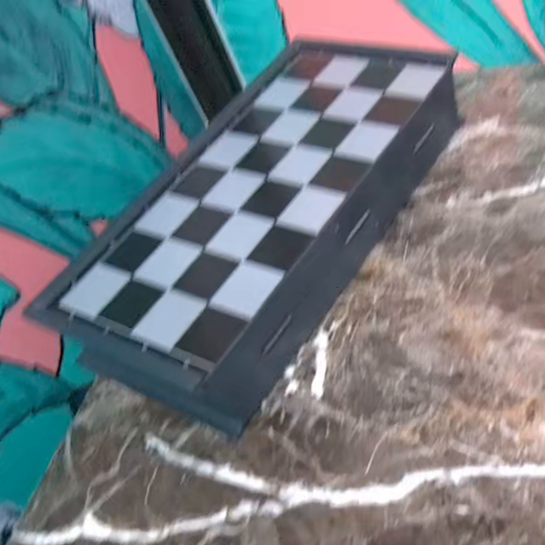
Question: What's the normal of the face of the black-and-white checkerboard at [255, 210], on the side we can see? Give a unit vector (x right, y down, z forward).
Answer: x=-0.38, y=-0.71, z=-0.59

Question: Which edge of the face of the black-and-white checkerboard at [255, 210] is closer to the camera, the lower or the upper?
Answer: Lower.

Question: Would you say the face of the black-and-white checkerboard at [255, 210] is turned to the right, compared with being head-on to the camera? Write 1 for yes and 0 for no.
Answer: 0

